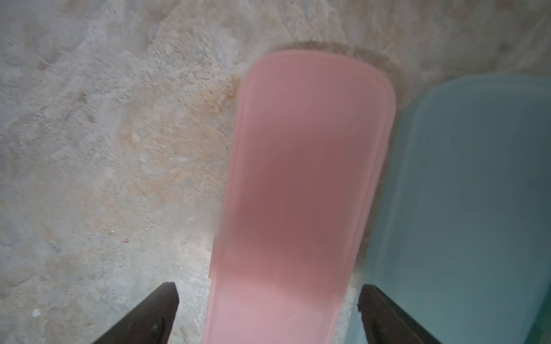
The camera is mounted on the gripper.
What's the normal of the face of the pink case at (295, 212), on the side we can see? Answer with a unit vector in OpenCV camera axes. x=-0.10, y=0.09, z=-0.99
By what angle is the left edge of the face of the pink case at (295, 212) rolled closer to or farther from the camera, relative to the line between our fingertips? 8 degrees farther
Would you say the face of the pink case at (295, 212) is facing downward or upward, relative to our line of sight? down
